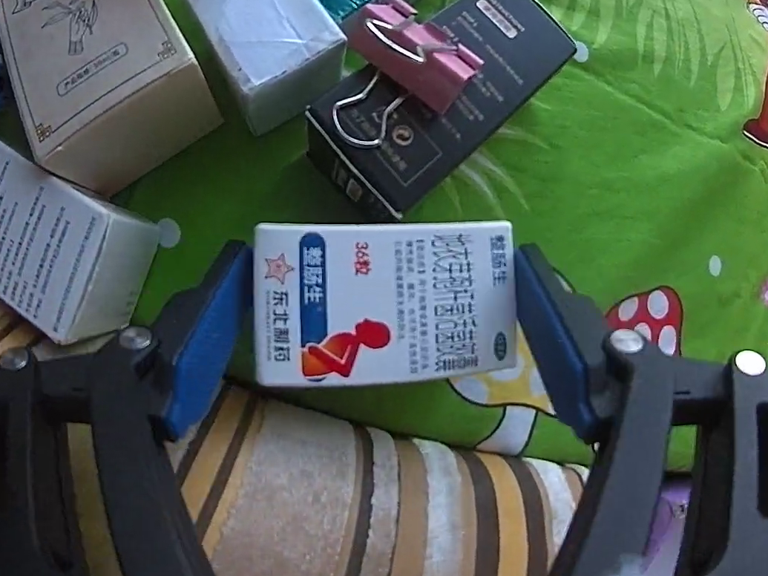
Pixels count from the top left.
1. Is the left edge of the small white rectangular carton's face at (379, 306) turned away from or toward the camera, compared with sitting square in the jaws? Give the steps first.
Normal (right, down, forward): (0.15, 0.01, -0.99)
Line between the fingertips: (1.00, 0.00, 0.00)
Result: Toward the camera
